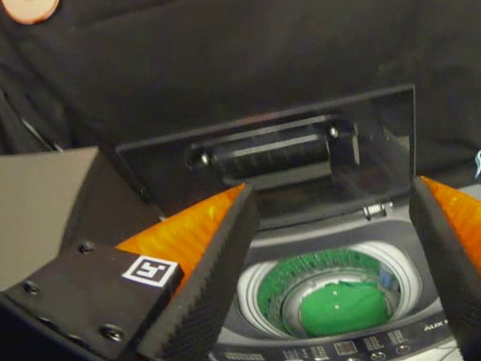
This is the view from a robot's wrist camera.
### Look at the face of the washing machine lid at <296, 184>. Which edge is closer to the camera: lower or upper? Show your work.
Normal (right, down, forward): (-0.02, 0.71, -0.70)
Result: Upper

